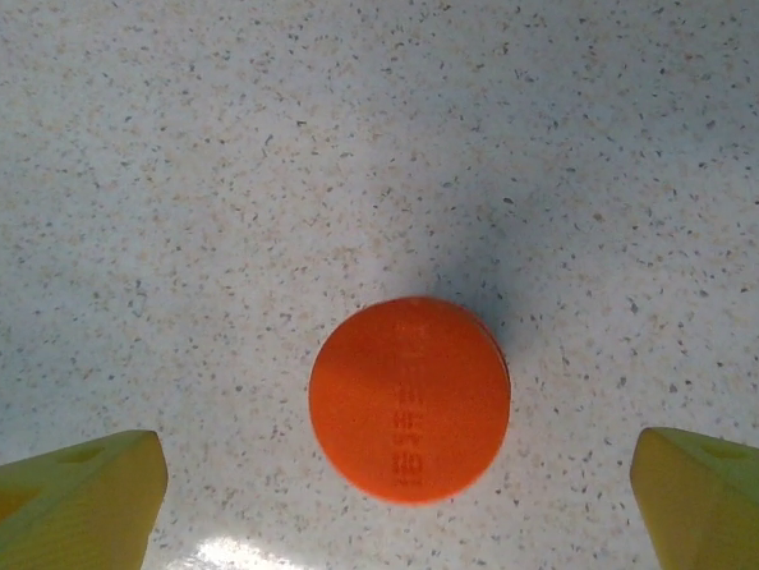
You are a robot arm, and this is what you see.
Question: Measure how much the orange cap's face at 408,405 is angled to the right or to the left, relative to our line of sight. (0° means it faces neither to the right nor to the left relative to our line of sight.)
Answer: Left by 11 degrees

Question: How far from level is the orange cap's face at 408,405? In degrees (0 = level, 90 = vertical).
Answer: 1 degree

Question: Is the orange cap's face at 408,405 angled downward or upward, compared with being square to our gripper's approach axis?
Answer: Up

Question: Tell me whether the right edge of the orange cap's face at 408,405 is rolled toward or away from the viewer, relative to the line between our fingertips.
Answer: Toward

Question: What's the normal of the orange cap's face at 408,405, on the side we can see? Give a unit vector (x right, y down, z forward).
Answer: [-0.23, -0.04, -0.97]

